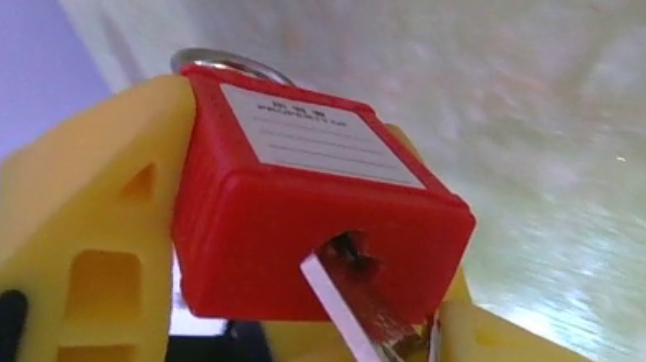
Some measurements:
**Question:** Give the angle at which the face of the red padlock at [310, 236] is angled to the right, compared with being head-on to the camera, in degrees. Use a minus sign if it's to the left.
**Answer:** 15

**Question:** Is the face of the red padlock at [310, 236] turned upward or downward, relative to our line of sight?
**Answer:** down

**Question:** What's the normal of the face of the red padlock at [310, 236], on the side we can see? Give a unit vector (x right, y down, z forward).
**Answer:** [0.23, 0.49, -0.84]

